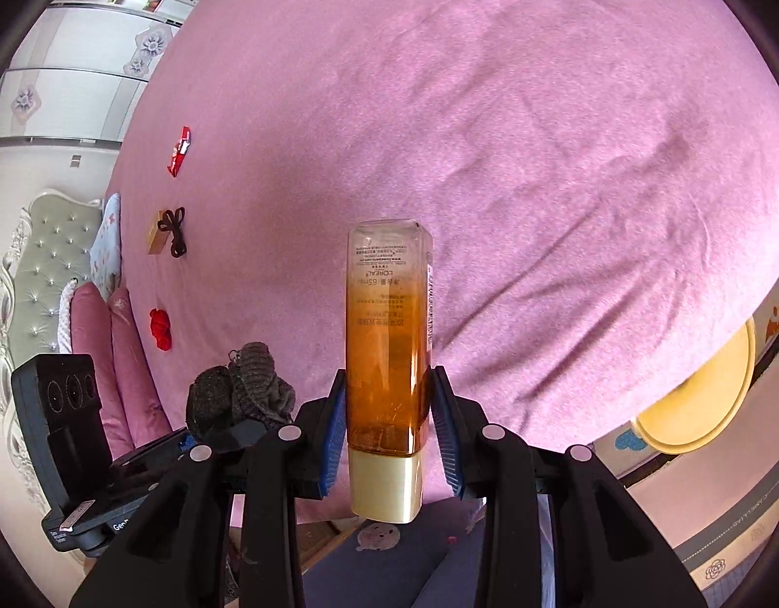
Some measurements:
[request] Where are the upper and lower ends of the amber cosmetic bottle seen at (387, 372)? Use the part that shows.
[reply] (390, 219) and (383, 523)
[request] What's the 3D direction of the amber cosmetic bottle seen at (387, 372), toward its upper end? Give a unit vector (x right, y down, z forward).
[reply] x=0.02, y=-1.00, z=0.01
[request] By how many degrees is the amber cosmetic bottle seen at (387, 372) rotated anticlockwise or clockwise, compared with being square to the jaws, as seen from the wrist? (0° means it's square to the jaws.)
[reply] 1 degree clockwise
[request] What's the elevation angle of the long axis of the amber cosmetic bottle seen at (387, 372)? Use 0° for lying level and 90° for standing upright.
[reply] 7 degrees
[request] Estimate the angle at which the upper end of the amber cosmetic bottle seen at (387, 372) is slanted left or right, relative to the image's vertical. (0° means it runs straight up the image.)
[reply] 1 degree right
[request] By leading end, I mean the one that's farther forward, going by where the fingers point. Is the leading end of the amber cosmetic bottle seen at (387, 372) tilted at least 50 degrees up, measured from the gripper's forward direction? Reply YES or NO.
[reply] YES
